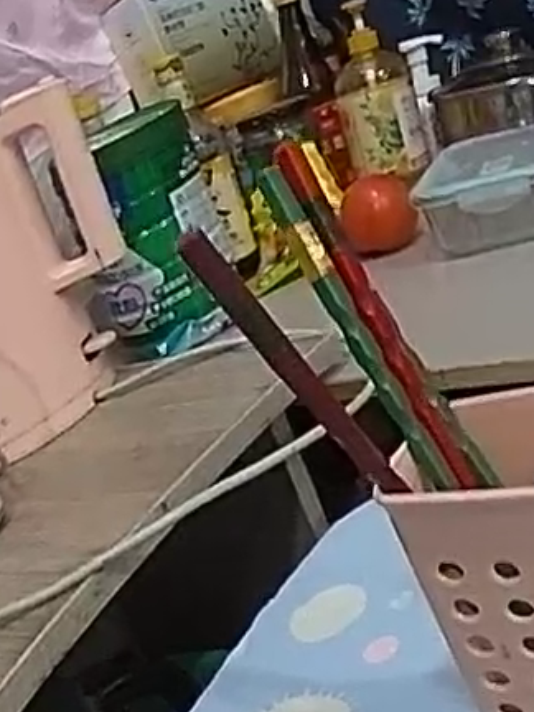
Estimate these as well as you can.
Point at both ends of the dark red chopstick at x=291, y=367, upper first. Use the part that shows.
x=185, y=234 and x=402, y=498
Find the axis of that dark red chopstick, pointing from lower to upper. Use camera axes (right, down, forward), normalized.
[-0.60, -0.68, -0.43]
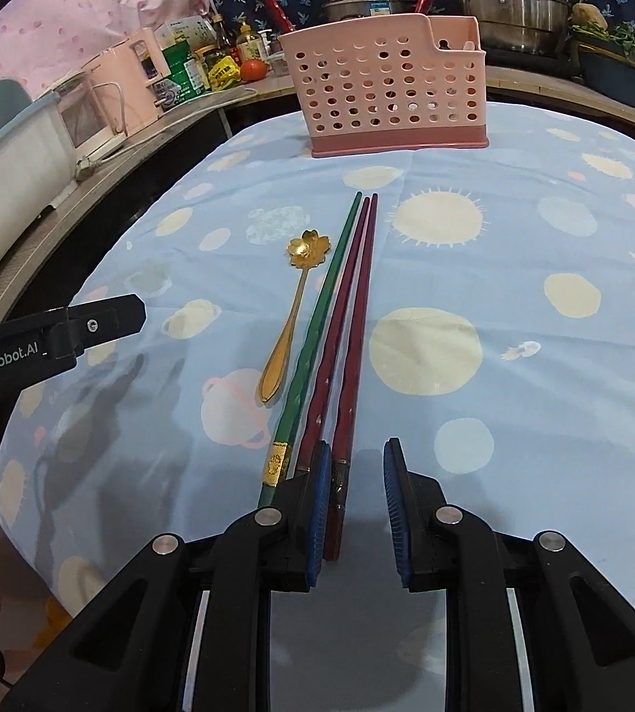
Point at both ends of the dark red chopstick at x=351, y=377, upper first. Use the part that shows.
x=374, y=193 and x=330, y=560
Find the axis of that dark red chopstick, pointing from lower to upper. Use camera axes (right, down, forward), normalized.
[0.16, -0.83, 0.54]
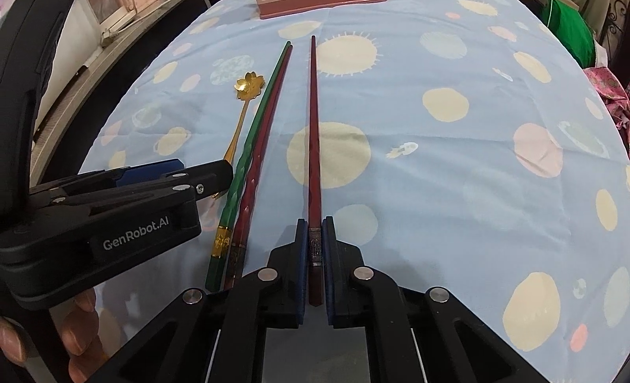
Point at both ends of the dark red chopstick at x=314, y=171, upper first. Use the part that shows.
x=312, y=35 and x=316, y=306
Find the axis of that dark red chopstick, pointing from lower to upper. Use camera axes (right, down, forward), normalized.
[-0.01, -0.88, 0.47]
